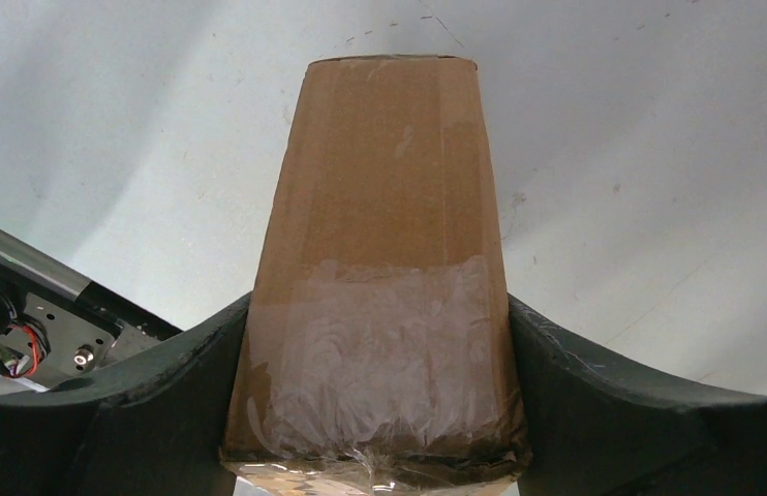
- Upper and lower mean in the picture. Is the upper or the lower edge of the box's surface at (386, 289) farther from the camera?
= The upper edge.
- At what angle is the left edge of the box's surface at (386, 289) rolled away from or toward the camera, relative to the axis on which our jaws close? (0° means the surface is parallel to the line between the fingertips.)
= 1 degree away from the camera.
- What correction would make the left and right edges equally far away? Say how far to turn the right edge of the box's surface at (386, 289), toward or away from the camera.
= Turn it 1 degree away from the camera.
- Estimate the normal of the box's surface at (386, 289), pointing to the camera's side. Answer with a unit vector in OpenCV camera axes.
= [-0.02, -0.53, -0.85]
